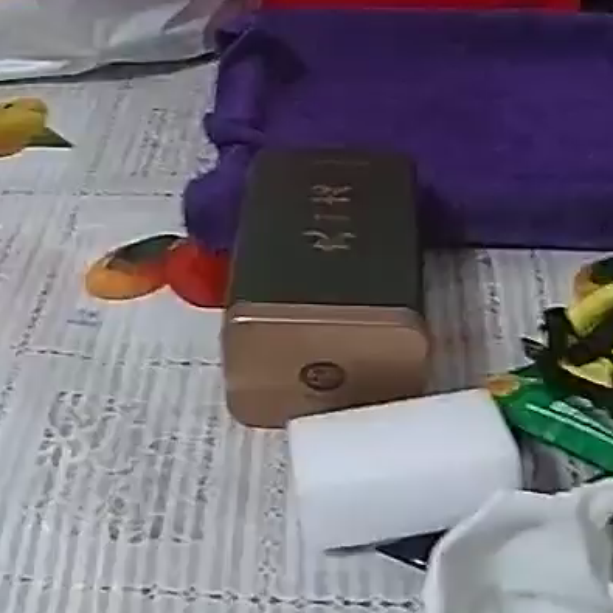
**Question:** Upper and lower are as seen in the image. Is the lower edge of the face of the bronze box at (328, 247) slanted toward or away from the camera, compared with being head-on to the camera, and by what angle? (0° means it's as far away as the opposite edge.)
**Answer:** toward by 50°

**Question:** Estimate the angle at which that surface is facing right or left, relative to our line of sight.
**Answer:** 0°

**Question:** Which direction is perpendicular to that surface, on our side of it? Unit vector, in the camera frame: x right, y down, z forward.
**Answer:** x=-0.02, y=-0.72, z=-0.69

